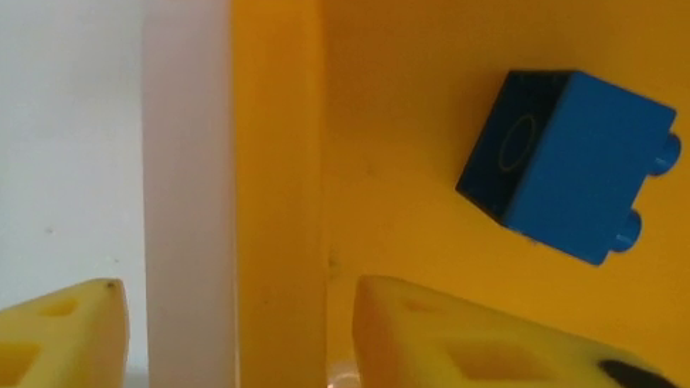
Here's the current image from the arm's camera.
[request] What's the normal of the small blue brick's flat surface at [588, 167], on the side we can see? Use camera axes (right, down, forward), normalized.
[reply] [0.06, 0.23, -0.97]
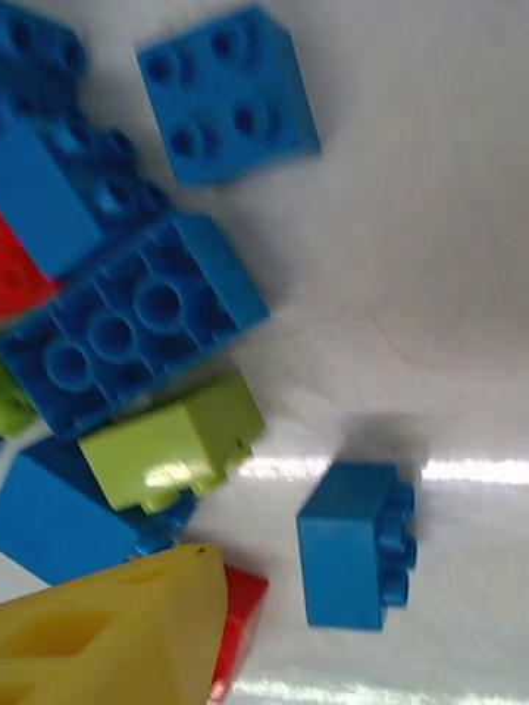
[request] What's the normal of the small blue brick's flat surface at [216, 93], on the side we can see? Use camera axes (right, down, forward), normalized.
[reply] [-0.31, 0.19, -0.93]
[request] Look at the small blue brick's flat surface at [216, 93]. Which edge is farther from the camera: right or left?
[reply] Left
